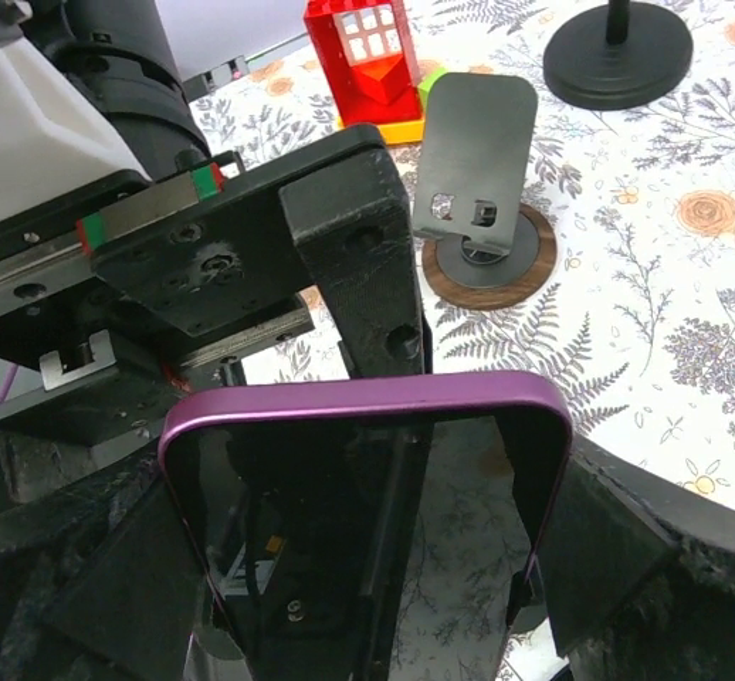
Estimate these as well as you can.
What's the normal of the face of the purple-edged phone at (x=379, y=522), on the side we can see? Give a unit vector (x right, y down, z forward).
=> [0.04, 0.60, -0.80]
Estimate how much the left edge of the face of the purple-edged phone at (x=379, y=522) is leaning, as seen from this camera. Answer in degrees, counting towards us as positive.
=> 5
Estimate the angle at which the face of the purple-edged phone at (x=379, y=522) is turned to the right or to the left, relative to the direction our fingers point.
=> 3 degrees to the right
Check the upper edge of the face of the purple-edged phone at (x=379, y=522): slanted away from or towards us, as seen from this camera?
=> towards us
